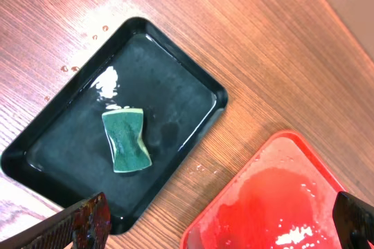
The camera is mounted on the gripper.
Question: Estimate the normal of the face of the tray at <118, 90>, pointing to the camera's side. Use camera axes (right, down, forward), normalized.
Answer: [0.14, 0.03, -0.99]

